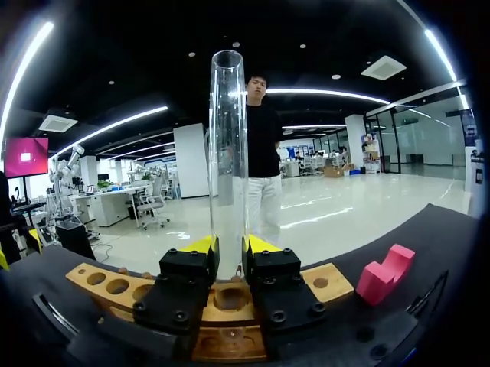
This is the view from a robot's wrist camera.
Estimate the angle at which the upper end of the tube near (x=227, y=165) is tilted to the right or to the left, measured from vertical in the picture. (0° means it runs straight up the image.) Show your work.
Ends: upper (x=228, y=50); lower (x=229, y=280)
Result: 0°.

